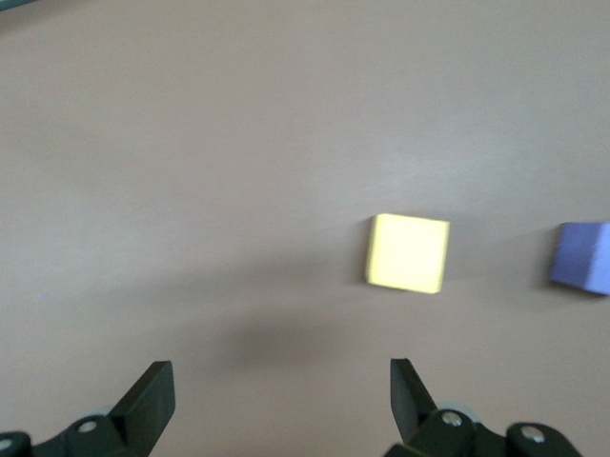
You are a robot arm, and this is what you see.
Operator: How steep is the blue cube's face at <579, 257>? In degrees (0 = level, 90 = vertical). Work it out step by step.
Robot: Normal (right, down, forward): (-0.96, -0.22, 0.17)
Up: (-0.11, 0.02, -0.99)
Result: 86 deg
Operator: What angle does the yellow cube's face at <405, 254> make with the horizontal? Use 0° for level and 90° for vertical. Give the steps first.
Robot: Normal (right, down, forward): (-0.14, 0.03, -0.99)
Up: (-0.11, 0.02, -0.99)
Result: 2 deg
